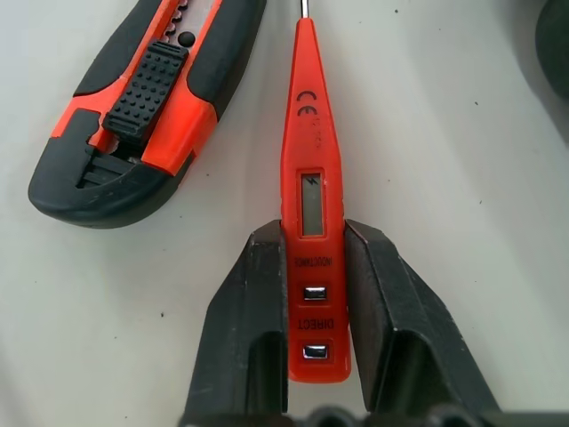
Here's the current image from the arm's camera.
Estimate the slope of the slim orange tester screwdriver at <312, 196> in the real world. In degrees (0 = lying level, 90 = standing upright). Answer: 4 degrees
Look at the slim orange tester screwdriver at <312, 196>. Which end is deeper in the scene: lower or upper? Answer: The upper end
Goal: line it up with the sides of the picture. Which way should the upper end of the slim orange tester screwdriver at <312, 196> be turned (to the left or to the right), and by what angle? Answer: Turn it to the right by 2 degrees
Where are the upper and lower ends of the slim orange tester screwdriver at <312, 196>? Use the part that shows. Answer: <304, 0> and <319, 382>
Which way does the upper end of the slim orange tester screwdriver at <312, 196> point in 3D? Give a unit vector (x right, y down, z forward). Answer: [-0.02, -0.97, 0.24]
